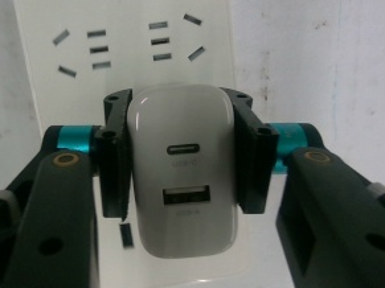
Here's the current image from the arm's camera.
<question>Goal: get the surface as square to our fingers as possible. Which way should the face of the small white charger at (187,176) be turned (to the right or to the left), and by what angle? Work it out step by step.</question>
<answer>Normal (right, down, forward): [0.14, 0.22, -0.96]
Fingers: [-0.14, -0.36, 0.92]
Result: 0°</answer>
